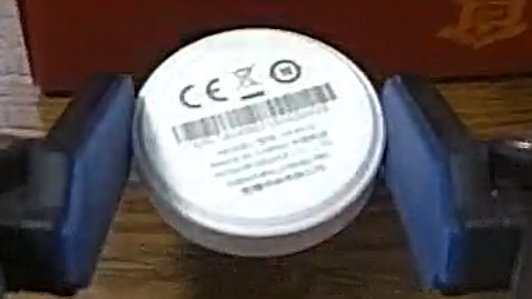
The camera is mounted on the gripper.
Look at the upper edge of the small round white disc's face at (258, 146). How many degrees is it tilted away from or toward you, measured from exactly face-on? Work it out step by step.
Normal (right, down, forward): x=0.03, y=-0.56, z=-0.83
Result: away by 34 degrees
